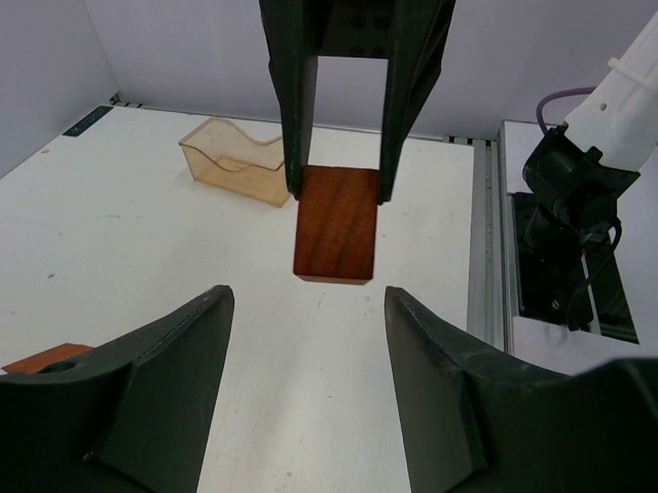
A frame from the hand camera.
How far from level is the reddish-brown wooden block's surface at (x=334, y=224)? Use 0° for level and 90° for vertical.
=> 38 degrees
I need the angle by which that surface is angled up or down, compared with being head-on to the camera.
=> Up by 9 degrees
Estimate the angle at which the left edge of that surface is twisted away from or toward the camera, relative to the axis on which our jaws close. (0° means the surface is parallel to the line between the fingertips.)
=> Away from the camera by 4 degrees
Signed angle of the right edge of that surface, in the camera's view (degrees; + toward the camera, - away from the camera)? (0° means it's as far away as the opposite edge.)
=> 3
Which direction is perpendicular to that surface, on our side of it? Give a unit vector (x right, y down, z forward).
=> x=-0.06, y=-0.09, z=-0.99
